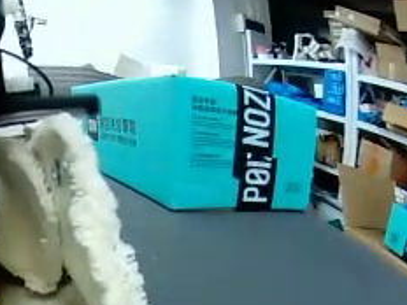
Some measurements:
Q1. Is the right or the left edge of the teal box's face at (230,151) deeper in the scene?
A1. right

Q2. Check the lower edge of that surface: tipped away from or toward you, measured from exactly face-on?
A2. away

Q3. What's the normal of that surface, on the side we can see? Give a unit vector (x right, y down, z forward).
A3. x=0.56, y=0.16, z=-0.81

